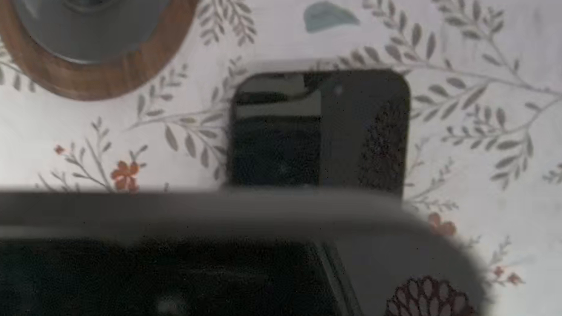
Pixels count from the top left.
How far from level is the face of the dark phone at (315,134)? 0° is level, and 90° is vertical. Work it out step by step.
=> Normal (right, down, forward): x=0.30, y=-0.19, z=-0.94
Up: x=0.32, y=-0.20, z=-0.93
Result: 1 degree
